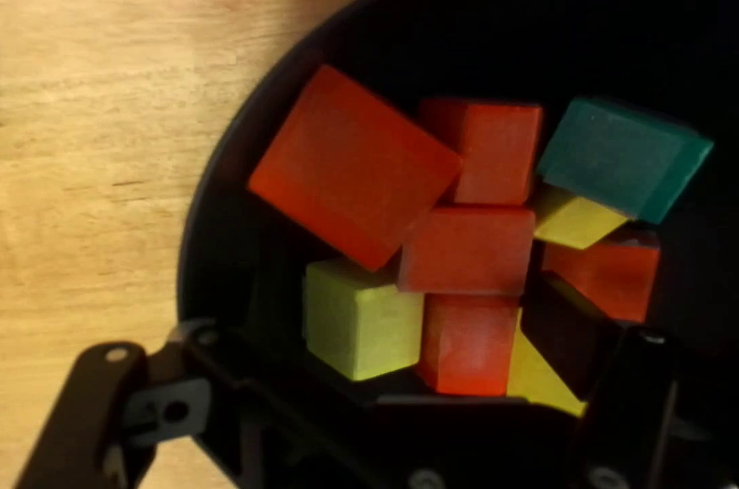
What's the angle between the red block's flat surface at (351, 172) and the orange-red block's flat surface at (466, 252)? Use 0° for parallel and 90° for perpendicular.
1 degree
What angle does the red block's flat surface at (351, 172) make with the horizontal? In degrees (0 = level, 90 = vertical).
3 degrees
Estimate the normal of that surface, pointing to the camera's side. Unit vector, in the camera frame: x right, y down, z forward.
(0.14, 0.29, -0.95)
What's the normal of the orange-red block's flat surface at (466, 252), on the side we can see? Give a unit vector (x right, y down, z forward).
(0.15, 0.30, -0.94)
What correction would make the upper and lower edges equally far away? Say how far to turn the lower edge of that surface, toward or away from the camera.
turn it 19 degrees toward the camera
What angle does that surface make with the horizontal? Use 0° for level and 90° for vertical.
3 degrees
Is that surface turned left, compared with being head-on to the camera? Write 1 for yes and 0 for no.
0
